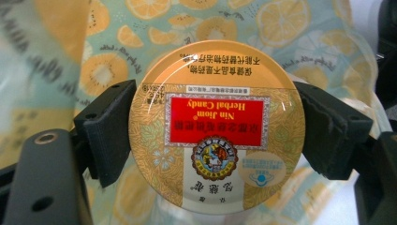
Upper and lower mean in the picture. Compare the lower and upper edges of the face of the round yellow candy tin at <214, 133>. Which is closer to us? Upper
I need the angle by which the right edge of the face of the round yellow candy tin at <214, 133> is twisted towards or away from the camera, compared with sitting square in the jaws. 1° towards
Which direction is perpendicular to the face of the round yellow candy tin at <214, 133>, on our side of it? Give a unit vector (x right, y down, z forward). [-0.02, 0.07, -1.00]
